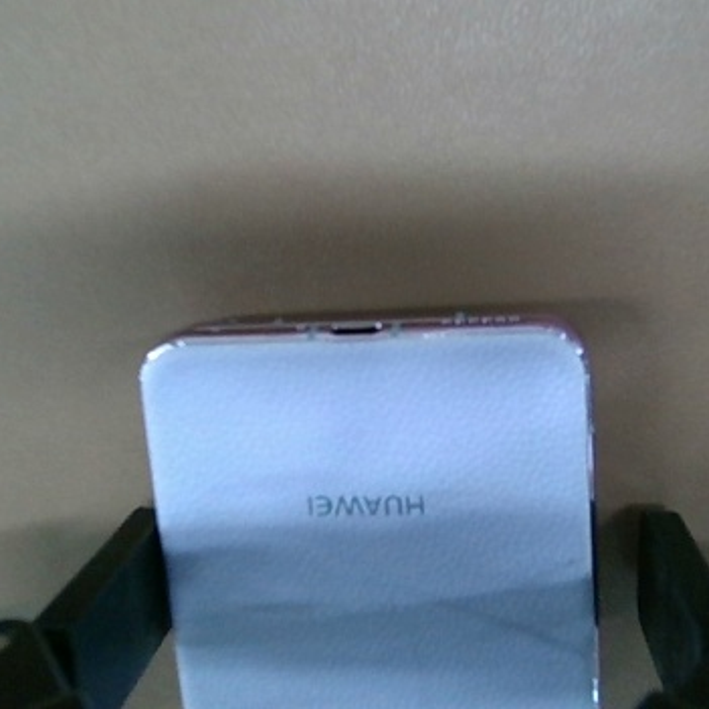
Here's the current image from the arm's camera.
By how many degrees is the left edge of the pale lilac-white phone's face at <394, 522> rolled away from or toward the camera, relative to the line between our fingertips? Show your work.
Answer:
Normal (right, down, forward): (-0.15, 0.26, -0.95)
Line between the fingertips: (0.99, -0.01, -0.14)
Result: away by 1 deg
